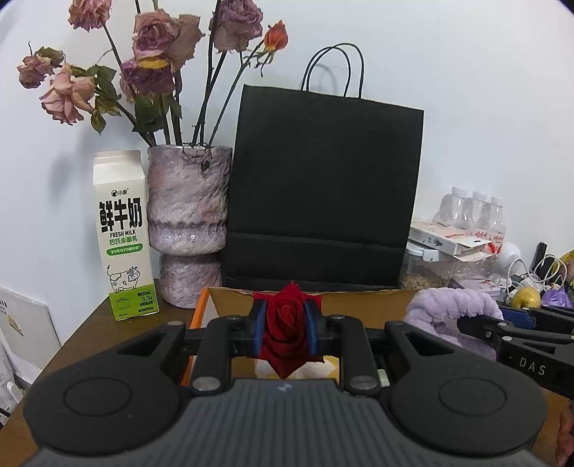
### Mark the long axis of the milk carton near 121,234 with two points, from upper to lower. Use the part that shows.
117,150 and 136,317

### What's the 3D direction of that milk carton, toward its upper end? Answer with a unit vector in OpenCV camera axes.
[0.04, -0.96, -0.26]

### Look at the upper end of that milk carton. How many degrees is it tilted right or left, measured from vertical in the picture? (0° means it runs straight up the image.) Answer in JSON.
{"direction": "left", "degrees": 7}

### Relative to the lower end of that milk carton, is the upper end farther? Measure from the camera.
No

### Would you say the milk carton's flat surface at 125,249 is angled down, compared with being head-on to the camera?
Yes

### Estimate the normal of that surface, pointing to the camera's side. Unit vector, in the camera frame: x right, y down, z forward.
[0.62, 0.26, -0.75]

